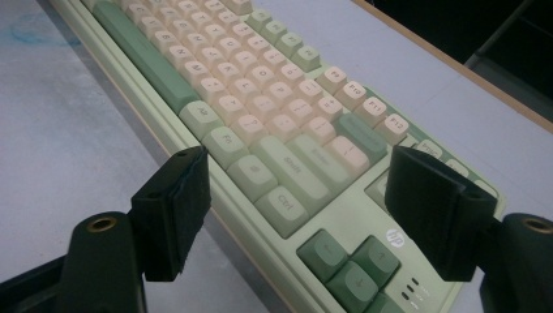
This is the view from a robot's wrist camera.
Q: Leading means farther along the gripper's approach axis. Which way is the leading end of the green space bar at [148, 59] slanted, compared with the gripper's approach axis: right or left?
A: left
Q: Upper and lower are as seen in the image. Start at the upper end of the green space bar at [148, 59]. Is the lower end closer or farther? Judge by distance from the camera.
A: closer
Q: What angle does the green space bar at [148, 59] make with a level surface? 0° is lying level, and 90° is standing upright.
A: 0°
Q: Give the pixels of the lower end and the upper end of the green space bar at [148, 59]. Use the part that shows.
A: [189, 106] and [97, 2]
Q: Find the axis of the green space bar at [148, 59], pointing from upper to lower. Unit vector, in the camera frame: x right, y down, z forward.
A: [0.65, 0.68, -0.34]
